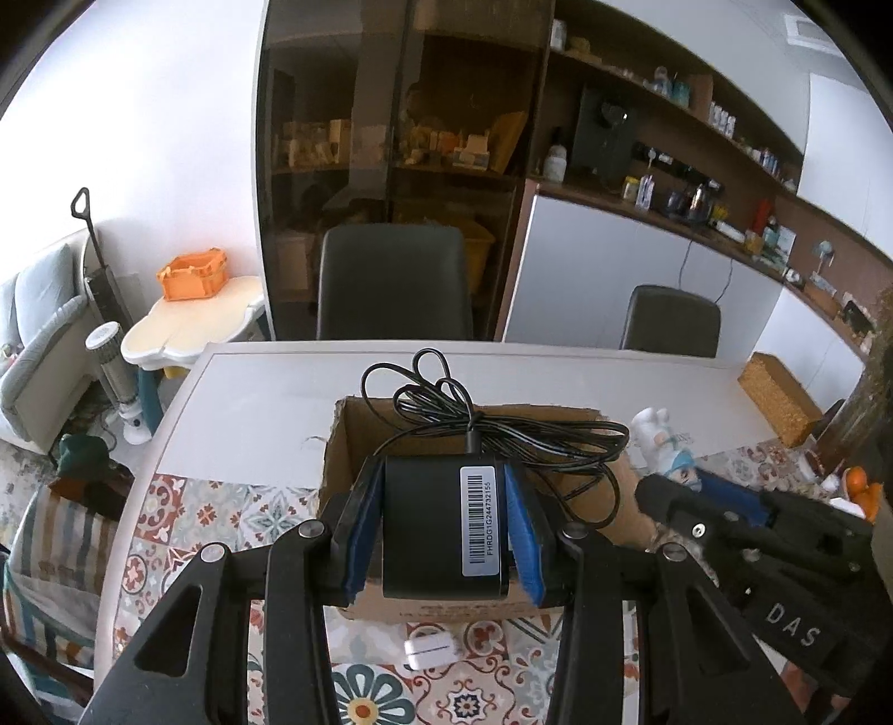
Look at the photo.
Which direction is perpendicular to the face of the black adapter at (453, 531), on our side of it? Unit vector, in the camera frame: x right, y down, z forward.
x=-0.04, y=-0.47, z=-0.88
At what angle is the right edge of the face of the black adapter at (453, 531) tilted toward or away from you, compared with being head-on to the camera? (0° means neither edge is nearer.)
1° toward me
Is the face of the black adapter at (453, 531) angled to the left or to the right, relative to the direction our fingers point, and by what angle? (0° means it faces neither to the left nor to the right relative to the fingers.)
5° to the left
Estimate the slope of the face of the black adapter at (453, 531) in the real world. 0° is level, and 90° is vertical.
26°
